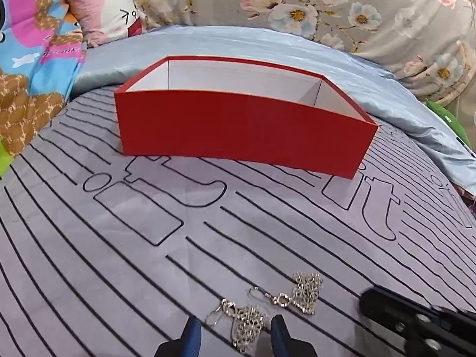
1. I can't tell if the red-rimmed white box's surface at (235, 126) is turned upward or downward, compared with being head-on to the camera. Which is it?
Down.
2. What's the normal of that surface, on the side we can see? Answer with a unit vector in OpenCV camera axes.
(-0.01, 0.63, -0.78)
